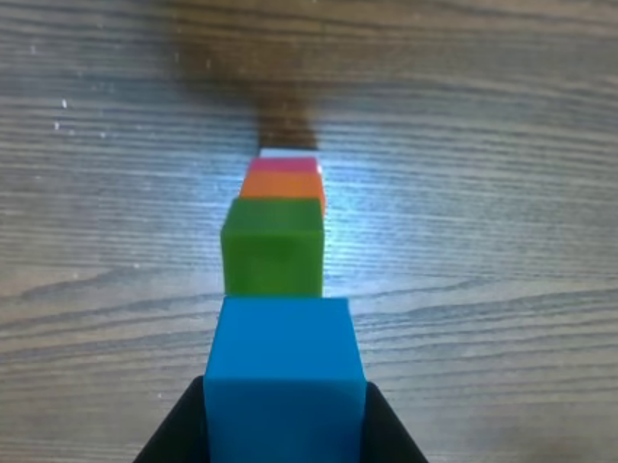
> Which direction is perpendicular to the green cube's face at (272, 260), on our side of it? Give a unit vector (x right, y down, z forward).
x=-0.03, y=0.26, z=-0.97
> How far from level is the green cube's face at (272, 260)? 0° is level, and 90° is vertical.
7 deg
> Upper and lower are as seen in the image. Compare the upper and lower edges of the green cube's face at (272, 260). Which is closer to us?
the upper edge
